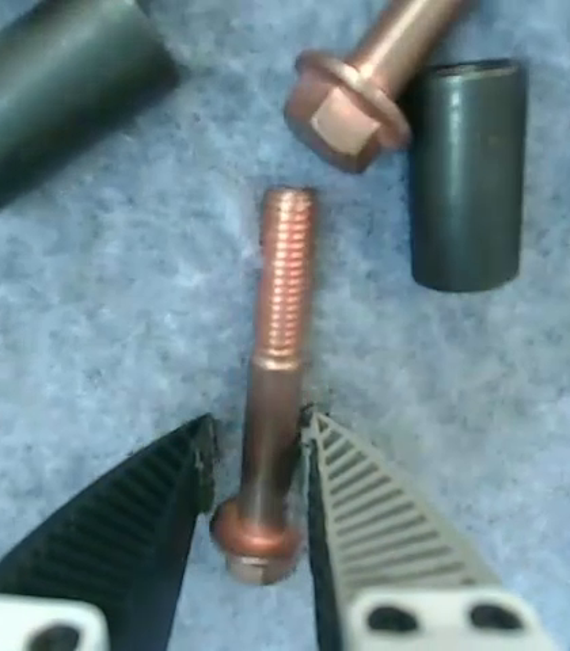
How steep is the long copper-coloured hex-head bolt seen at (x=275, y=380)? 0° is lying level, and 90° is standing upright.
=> 8 degrees.
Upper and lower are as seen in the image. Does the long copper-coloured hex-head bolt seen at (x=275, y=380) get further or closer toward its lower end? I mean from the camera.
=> Further.
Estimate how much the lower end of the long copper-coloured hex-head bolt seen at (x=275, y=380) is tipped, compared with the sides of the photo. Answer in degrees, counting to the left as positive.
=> 7
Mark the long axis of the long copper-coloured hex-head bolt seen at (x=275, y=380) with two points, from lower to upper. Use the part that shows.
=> (x=252, y=583) and (x=297, y=188)
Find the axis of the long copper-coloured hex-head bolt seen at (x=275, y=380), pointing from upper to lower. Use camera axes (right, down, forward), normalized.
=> x=-0.11, y=0.95, z=0.30
